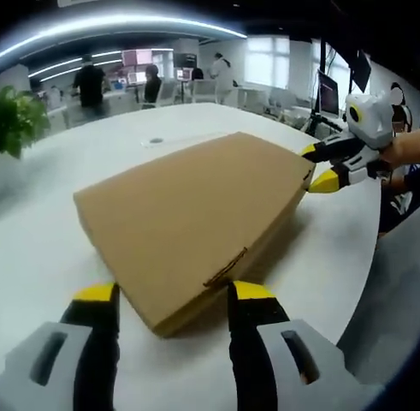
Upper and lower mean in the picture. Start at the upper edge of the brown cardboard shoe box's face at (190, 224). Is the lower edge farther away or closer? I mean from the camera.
closer
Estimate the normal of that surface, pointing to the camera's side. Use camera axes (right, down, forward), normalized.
x=0.10, y=-0.74, z=-0.67
